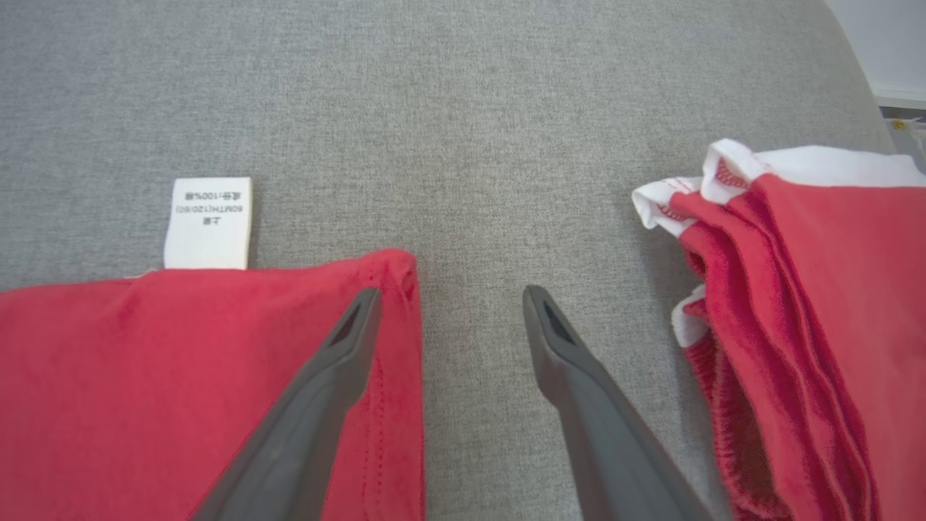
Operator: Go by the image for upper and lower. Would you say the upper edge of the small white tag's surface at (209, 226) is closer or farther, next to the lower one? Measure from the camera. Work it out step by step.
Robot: Normal (right, down, forward): (0.08, -0.34, -0.94)
Result: farther
